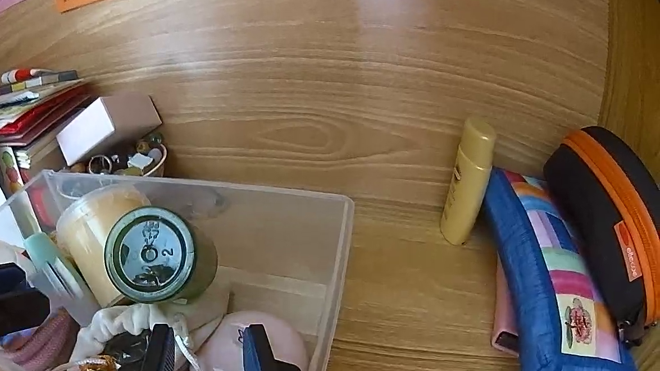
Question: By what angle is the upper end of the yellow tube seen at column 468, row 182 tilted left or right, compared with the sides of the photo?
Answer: Right by 15 degrees

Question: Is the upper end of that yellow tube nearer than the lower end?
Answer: Yes

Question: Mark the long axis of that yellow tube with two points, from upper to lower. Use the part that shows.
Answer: column 482, row 119 and column 449, row 243

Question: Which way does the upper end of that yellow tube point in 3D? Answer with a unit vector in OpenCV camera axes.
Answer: x=0.04, y=-0.84, z=-0.55

